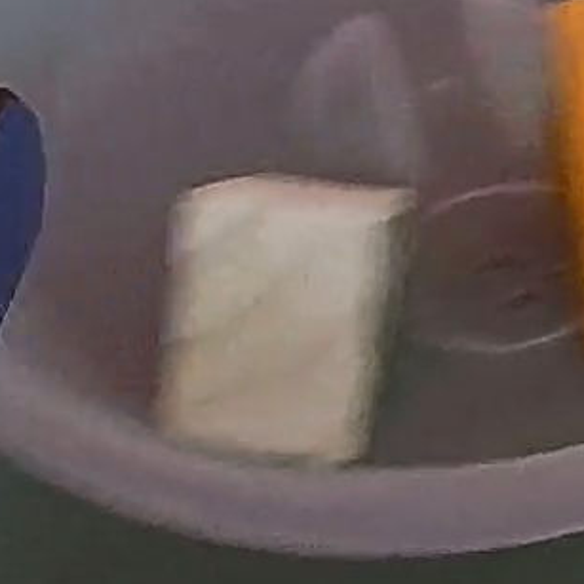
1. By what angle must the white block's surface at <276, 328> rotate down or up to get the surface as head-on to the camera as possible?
turn it 8° up
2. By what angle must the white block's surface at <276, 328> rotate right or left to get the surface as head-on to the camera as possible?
turn it 13° right
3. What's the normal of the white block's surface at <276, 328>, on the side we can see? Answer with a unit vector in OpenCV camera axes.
x=-0.22, y=0.11, z=-0.97
